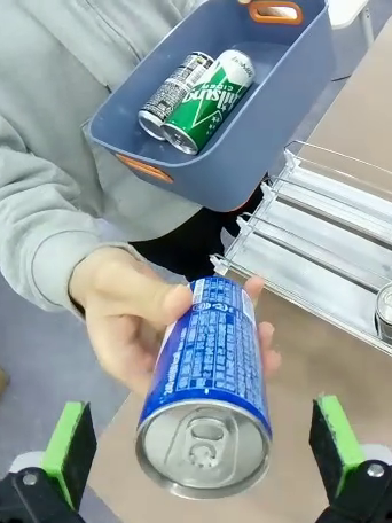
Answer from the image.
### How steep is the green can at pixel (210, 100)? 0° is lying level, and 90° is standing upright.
1°

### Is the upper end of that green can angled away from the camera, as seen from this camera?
yes

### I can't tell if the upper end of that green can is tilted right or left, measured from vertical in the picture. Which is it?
right

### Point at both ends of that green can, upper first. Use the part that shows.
(246, 55) and (176, 146)

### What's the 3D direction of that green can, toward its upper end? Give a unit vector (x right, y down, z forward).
(0.54, -0.83, 0.12)

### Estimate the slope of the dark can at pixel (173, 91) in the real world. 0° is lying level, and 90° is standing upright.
1°

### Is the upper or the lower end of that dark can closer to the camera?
the lower end

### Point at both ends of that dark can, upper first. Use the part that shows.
(206, 53) and (141, 129)

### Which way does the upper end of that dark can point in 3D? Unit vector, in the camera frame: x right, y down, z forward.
(0.57, -0.81, 0.12)

